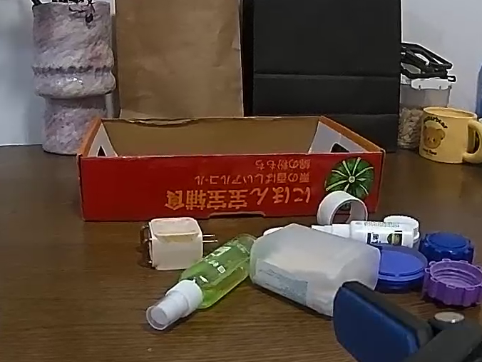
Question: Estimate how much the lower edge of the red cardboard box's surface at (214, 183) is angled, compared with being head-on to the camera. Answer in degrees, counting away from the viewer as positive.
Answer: 20

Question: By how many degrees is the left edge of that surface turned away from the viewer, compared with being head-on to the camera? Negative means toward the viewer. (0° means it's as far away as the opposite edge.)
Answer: -8

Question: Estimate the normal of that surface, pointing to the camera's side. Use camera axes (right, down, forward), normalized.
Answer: x=0.17, y=0.34, z=-0.93

